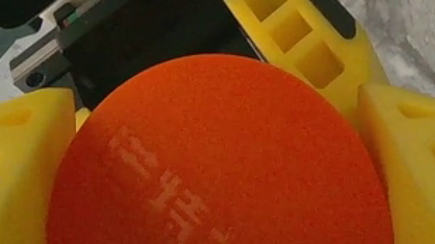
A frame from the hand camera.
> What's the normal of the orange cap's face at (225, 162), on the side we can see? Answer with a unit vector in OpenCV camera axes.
[-0.05, -0.19, -0.98]
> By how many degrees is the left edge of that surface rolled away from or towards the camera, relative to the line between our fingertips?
Away from the camera by 3°
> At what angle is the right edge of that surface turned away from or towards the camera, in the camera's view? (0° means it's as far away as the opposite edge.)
Towards the camera by 2°
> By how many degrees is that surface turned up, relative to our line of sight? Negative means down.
7
